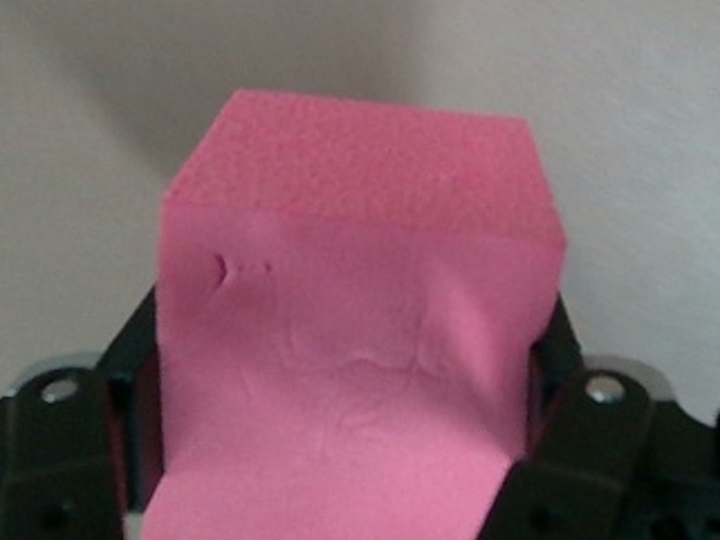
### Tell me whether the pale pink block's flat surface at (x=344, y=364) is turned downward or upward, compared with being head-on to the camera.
down

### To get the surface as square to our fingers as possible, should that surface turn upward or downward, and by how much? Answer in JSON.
{"turn": "up", "degrees": 7}

